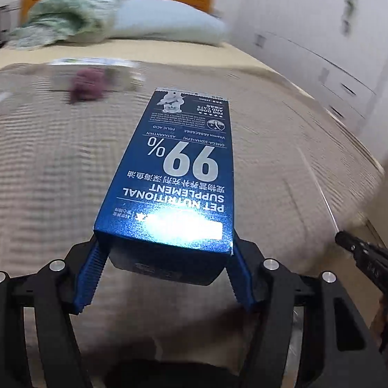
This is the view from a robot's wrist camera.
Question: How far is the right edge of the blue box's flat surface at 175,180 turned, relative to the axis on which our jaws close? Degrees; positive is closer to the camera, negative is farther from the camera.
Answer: -1

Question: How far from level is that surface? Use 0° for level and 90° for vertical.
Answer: 11 degrees

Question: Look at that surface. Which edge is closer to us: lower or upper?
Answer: the lower edge

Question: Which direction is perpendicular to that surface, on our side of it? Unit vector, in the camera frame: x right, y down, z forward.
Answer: (0.14, -0.54, -0.83)

